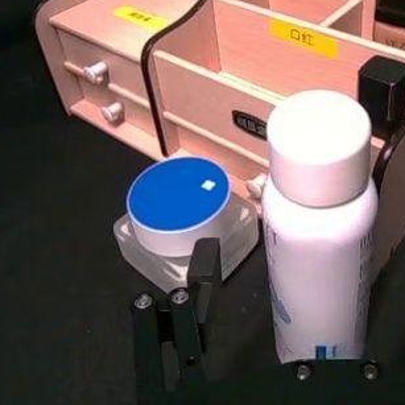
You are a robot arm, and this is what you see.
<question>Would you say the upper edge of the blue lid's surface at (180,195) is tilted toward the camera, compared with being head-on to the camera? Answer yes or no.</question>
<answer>No</answer>
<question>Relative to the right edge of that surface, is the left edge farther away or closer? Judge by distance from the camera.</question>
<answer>Farther away</answer>
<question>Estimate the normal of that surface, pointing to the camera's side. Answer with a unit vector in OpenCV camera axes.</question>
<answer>[-0.16, -0.67, -0.73]</answer>
